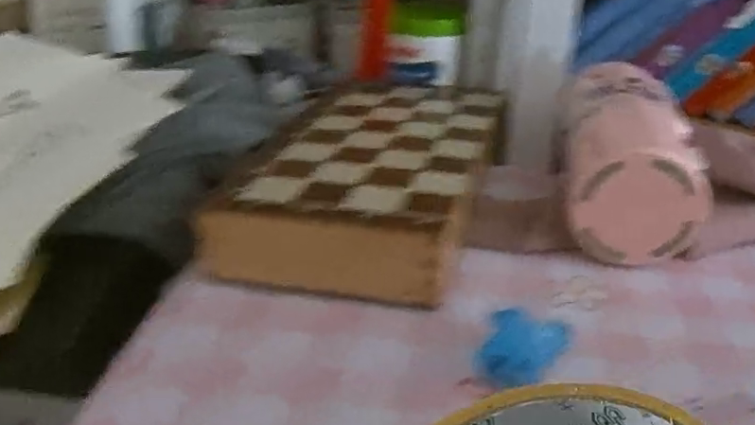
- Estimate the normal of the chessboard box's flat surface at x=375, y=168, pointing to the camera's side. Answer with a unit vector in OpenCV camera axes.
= x=0.01, y=-0.90, z=-0.44
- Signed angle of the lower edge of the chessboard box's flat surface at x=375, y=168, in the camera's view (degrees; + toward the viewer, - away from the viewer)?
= 68
